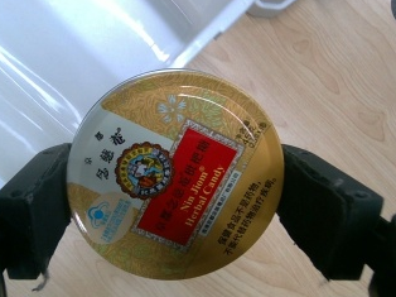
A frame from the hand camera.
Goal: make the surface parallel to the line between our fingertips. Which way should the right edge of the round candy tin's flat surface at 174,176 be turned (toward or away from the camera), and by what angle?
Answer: Turn it toward the camera by 4°
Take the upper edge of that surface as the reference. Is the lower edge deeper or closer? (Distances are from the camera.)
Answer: Deeper
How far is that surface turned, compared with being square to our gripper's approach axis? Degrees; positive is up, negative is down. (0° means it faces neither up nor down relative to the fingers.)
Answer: 6
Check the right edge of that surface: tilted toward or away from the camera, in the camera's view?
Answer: Away from the camera
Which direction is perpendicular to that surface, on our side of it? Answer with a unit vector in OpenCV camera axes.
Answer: [0.24, 0.21, -0.95]
